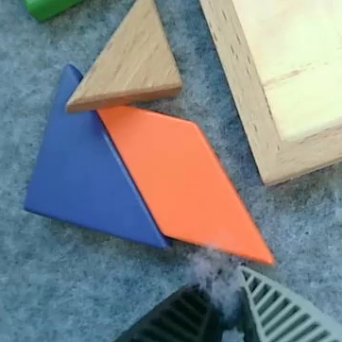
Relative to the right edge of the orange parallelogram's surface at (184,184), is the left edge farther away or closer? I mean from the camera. Farther away.
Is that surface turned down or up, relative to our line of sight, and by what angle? Up by 7 degrees.
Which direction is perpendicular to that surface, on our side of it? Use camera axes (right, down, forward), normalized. x=-0.28, y=-0.15, z=-0.95
